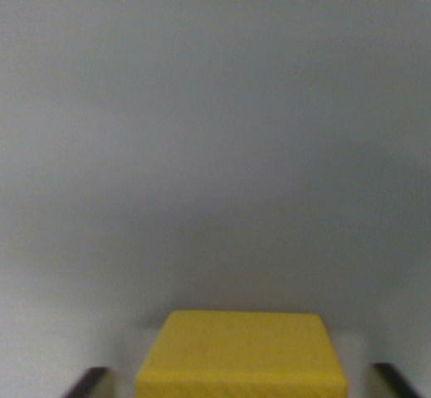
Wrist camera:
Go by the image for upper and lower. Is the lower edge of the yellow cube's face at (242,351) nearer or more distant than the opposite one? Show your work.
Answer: Normal (right, down, forward): [0.01, -0.99, -0.13]
Result: nearer
